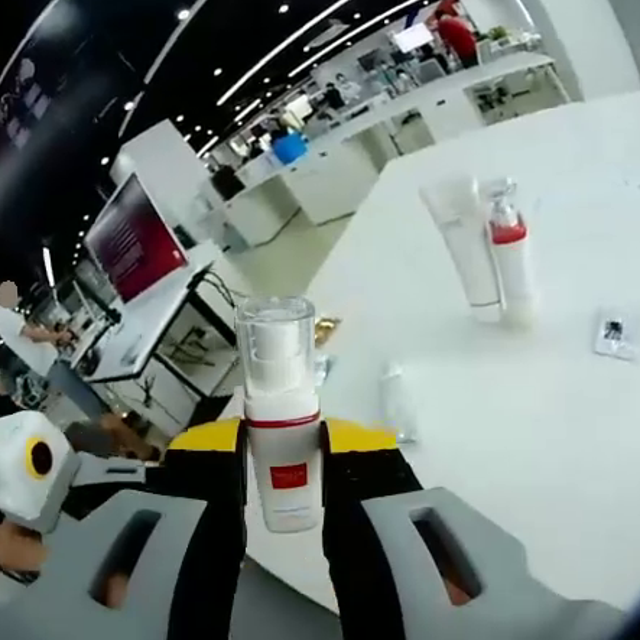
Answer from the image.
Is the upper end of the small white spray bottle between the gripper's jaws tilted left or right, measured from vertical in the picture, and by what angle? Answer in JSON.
{"direction": "left", "degrees": 5}

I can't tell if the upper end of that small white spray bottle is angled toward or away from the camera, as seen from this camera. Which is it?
Toward.

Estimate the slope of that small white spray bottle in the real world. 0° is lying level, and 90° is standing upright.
54°.

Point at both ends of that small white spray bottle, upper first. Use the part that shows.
(x=272, y=297) and (x=293, y=531)

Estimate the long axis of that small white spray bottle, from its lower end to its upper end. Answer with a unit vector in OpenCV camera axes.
[-0.05, -0.97, -0.26]

